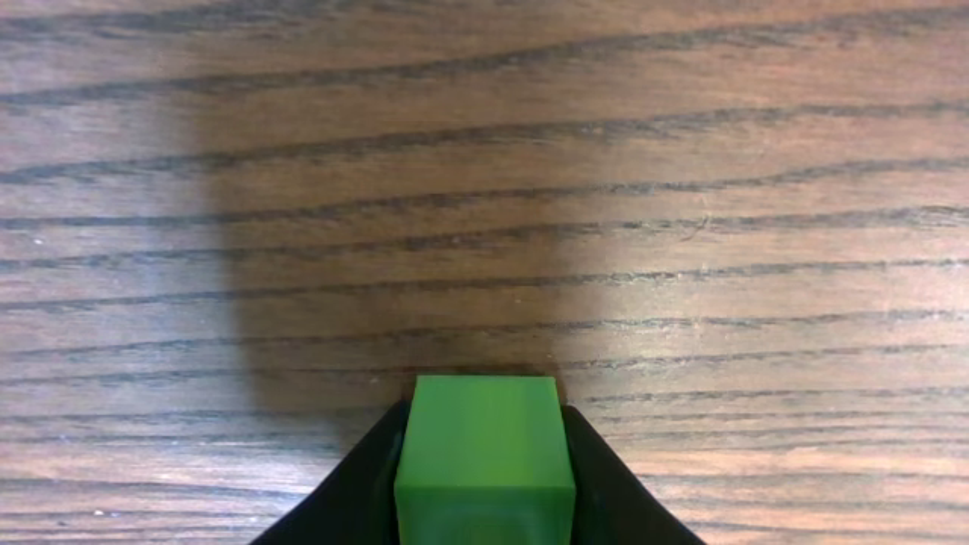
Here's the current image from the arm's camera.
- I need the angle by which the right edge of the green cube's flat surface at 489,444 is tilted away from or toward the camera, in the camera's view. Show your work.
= Normal (right, down, forward): (0.02, -0.89, -0.46)
Result: away by 2°
